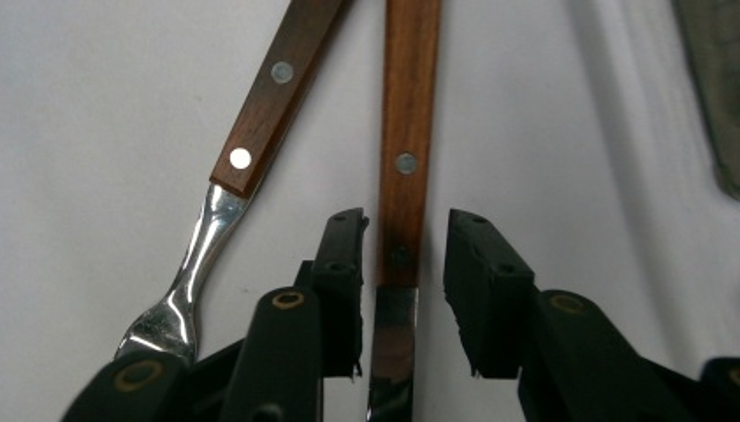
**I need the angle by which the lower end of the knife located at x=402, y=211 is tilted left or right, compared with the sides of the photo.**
Left by 3°.

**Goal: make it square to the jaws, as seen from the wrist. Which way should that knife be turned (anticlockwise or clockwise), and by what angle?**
Turn it anticlockwise by 3°.

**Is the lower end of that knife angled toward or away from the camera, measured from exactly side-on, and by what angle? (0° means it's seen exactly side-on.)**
Away from the camera by 9°.

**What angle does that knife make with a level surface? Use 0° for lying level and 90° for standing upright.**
1°.

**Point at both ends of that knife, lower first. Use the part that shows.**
x=389, y=421 and x=415, y=0

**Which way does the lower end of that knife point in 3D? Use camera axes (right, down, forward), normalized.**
[-0.05, 0.99, 0.12]

